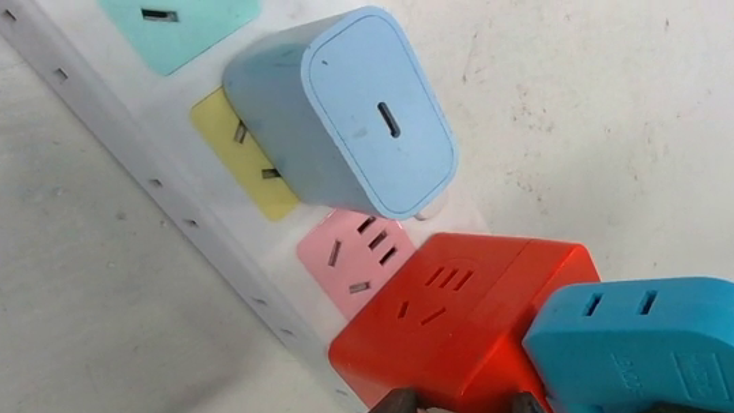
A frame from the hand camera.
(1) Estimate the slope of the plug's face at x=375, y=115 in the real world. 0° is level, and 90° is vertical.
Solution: 8°
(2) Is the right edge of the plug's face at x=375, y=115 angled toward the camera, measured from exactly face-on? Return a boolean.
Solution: false
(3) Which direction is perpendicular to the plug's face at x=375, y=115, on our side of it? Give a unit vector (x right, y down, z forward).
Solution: (0.47, 0.08, -0.88)
